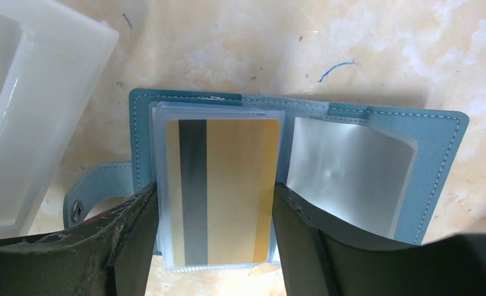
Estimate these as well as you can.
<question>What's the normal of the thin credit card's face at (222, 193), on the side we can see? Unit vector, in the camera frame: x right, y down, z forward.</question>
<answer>[0.13, 0.29, -0.95]</answer>
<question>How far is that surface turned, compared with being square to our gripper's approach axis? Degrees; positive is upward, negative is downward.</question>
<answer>33</answer>
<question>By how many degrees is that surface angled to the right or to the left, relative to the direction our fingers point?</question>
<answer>To the right by 4 deg</answer>
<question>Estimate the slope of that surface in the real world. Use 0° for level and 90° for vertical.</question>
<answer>6 deg</answer>
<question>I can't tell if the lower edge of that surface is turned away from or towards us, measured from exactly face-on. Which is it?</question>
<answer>Away from us</answer>
